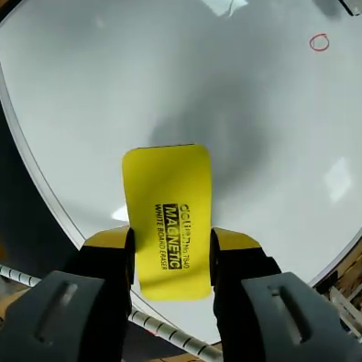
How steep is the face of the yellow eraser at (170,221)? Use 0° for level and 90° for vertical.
1 degree

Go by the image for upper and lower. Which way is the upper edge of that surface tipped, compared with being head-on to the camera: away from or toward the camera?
toward

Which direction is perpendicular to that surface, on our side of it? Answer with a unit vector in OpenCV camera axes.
(0.00, 0.18, -0.98)

